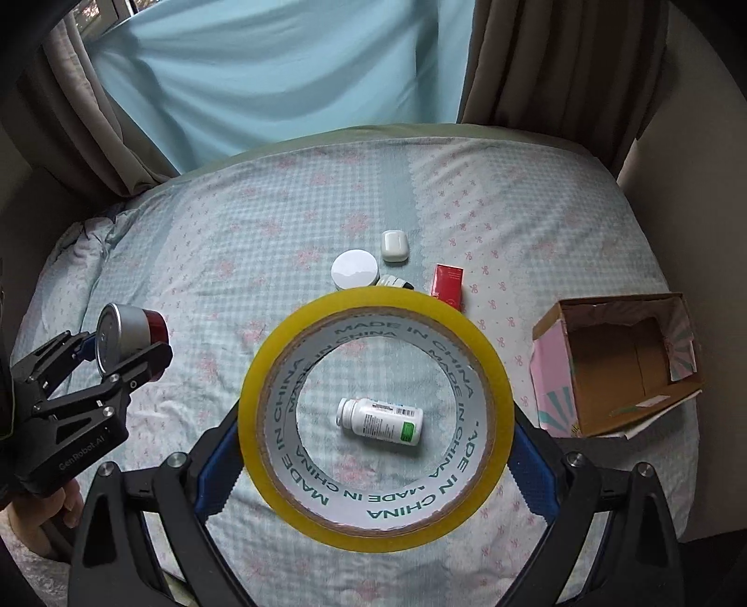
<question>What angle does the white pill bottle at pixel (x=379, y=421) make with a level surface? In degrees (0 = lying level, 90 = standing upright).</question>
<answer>4°</answer>
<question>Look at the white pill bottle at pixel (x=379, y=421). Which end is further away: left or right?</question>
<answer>Left</answer>
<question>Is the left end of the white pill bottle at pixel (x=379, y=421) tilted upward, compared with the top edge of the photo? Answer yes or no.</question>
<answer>Yes</answer>
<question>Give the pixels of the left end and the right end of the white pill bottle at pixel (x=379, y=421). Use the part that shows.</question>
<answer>(x=337, y=412) and (x=422, y=429)</answer>
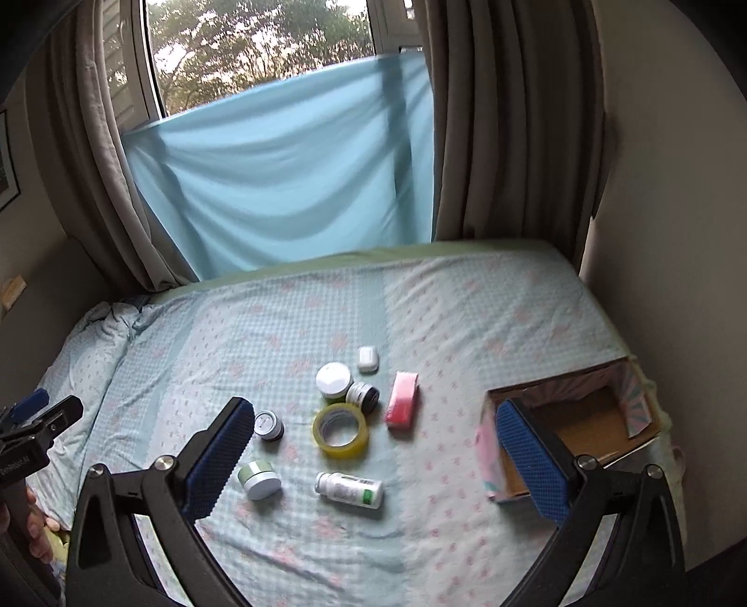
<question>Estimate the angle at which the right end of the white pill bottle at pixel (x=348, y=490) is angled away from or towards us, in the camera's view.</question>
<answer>18° towards</answer>
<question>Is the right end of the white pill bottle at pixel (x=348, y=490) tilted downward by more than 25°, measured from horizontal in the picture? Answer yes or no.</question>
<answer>No</answer>
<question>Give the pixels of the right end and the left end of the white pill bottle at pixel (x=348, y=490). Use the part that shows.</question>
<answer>(x=382, y=498) and (x=315, y=480)</answer>
